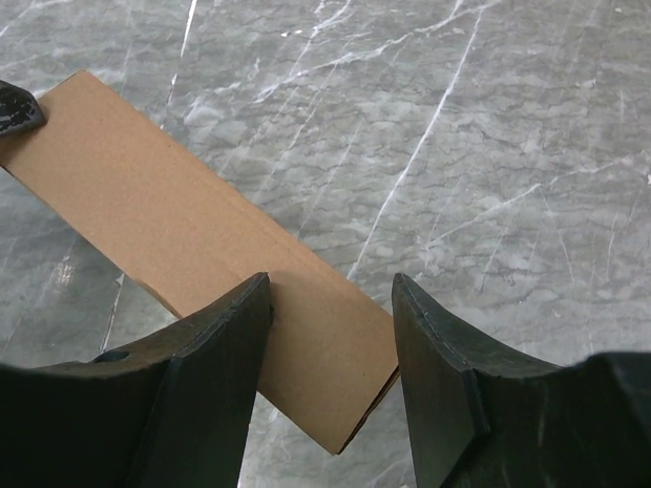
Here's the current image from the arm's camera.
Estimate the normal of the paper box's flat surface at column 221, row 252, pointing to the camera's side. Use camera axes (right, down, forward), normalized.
(0.05, -0.30, -0.95)

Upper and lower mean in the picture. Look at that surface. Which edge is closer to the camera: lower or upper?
Lower

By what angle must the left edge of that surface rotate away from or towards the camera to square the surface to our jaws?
Turn it away from the camera by 6 degrees

